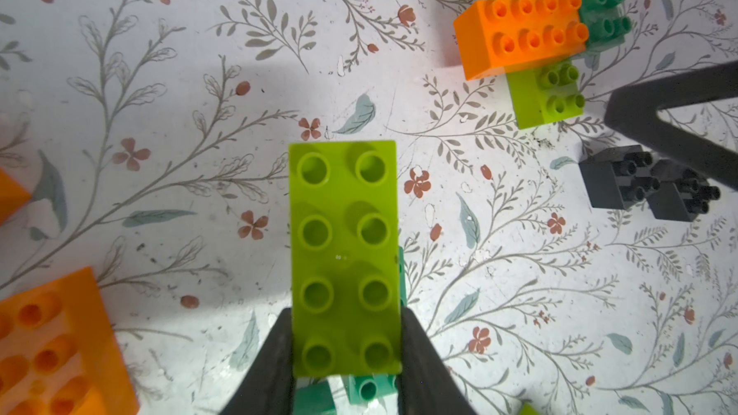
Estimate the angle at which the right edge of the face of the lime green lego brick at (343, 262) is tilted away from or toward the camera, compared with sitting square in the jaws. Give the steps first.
Normal (right, down, forward): (0.11, 0.08, -0.99)
Line between the fingertips: (1.00, -0.01, 0.06)
Result: 3° away from the camera.
